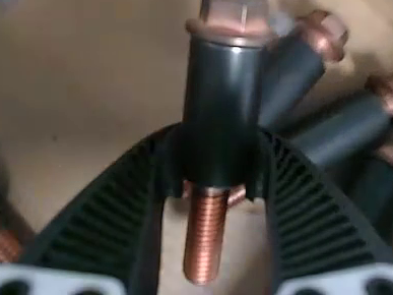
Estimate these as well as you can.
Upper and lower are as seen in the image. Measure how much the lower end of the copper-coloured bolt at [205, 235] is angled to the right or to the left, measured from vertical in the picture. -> to the left by 8 degrees
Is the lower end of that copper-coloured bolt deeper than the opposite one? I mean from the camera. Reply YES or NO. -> YES
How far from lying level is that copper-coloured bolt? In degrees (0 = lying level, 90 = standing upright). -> 24 degrees
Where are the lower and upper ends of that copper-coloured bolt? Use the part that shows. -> [199, 284] and [211, 188]
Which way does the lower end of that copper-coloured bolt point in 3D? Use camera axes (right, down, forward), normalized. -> (-0.11, 0.93, 0.34)
